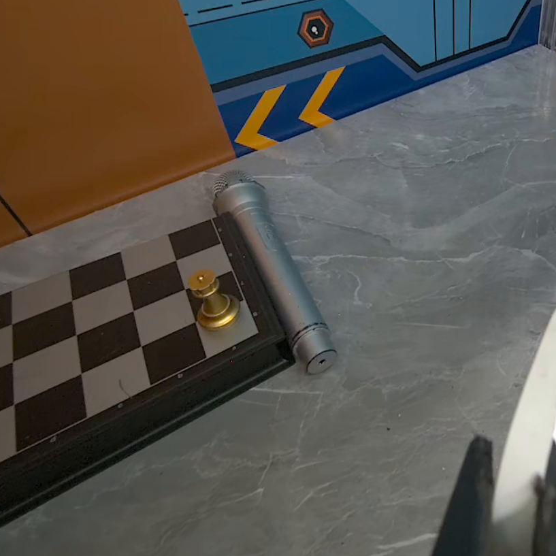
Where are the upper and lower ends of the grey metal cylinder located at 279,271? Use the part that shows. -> 231,170 and 325,369
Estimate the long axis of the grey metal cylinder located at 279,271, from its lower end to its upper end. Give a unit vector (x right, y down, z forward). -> [-0.33, -0.70, 0.64]
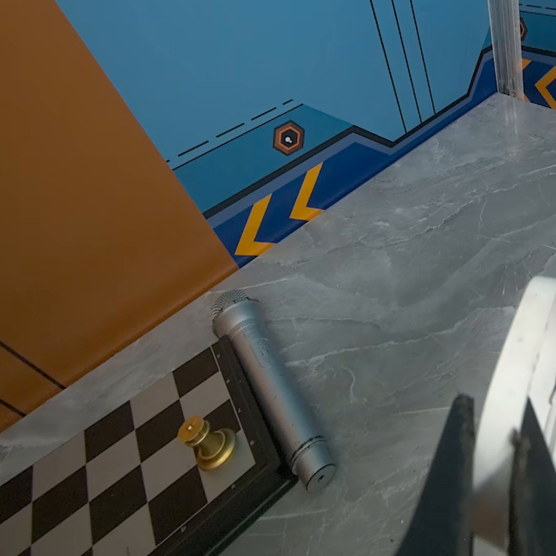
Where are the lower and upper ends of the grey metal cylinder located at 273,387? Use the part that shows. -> 324,486 and 225,293
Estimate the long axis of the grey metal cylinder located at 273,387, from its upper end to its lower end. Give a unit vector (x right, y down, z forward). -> [0.38, 0.57, -0.73]
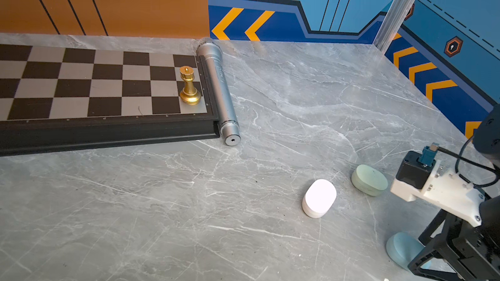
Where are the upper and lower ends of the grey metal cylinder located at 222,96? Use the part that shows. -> 209,37 and 232,145
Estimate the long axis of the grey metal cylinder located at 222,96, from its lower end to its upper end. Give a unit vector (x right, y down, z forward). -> [-0.20, -0.77, 0.60]
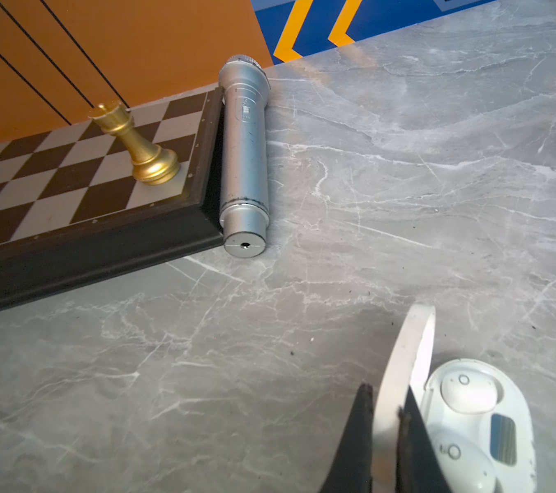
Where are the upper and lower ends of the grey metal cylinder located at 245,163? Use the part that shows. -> 240,54 and 249,257
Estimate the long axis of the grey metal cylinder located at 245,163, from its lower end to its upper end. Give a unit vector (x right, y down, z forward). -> [-0.09, -0.79, 0.60]
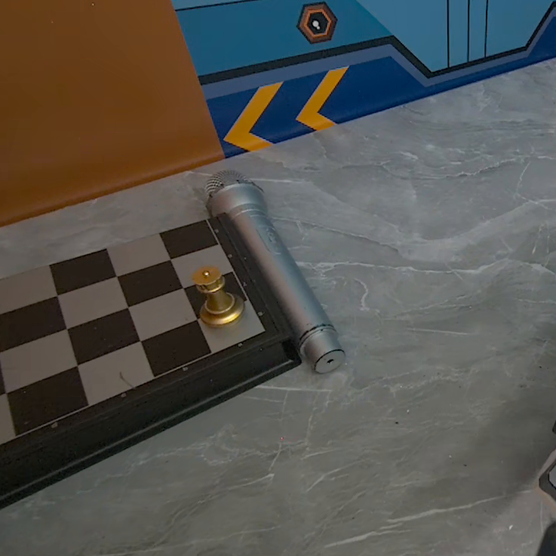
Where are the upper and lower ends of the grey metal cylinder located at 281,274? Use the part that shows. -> 221,171 and 335,368
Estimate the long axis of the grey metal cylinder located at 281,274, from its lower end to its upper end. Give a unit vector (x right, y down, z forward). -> [-0.36, -0.68, 0.65]
